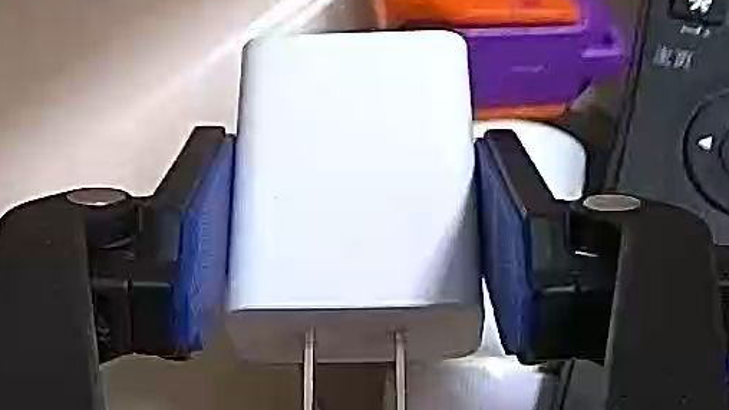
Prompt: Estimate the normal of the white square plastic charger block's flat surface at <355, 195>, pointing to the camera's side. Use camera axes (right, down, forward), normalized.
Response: [-0.02, -0.43, -0.90]

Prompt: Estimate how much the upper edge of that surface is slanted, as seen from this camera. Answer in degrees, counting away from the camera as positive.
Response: 26

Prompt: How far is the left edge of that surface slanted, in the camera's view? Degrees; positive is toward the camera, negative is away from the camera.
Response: -2

